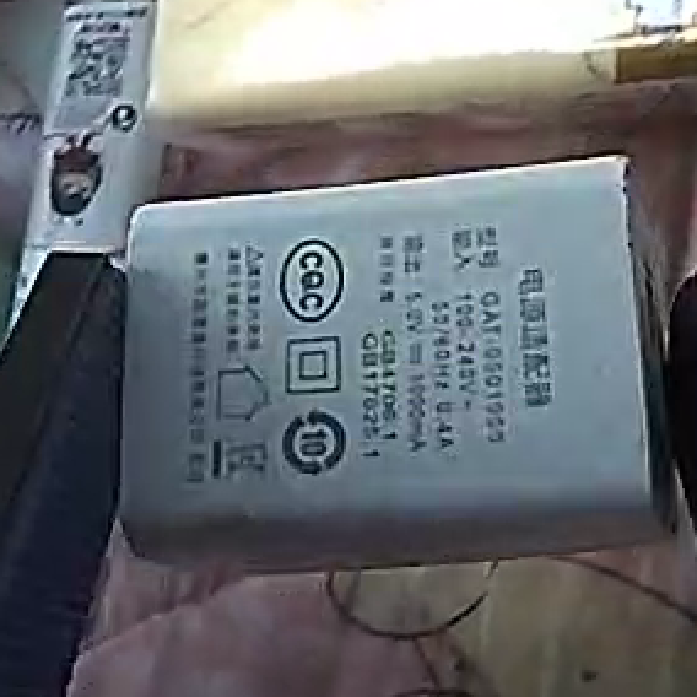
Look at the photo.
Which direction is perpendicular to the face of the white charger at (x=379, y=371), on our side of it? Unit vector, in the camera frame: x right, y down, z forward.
[-0.29, -0.21, -0.94]
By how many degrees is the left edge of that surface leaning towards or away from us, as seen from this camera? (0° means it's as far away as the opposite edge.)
16° away
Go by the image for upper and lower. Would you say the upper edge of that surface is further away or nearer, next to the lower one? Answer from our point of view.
Further away
